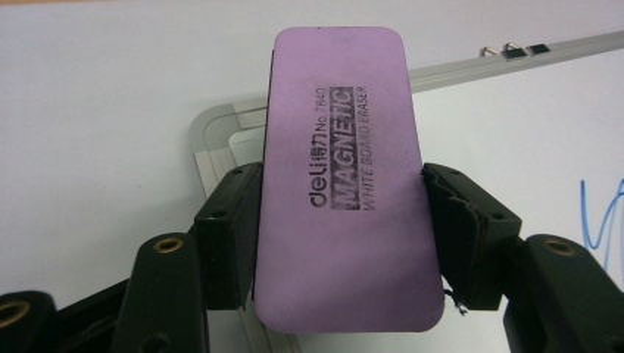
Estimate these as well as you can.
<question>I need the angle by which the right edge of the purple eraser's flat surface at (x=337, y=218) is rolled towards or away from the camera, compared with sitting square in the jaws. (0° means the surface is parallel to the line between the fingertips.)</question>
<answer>1 deg towards the camera</answer>
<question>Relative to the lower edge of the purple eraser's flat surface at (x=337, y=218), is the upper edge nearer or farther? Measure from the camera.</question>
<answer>farther</answer>
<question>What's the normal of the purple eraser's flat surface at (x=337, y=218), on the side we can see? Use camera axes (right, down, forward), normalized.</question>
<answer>x=-0.01, y=-0.34, z=-0.94</answer>
